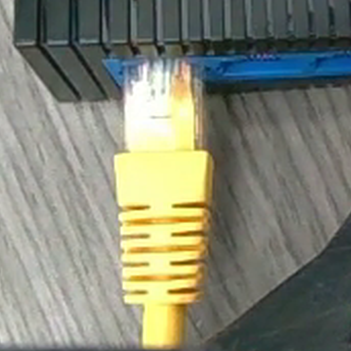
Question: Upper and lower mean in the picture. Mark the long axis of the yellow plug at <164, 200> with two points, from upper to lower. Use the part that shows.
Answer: <166, 57> and <162, 346>

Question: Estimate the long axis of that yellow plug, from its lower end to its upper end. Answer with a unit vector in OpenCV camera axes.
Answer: x=0.00, y=-1.00, z=0.03

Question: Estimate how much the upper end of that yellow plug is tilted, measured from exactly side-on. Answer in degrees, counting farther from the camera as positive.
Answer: 0

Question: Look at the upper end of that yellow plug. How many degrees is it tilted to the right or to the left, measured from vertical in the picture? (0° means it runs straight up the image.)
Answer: Right by 1°

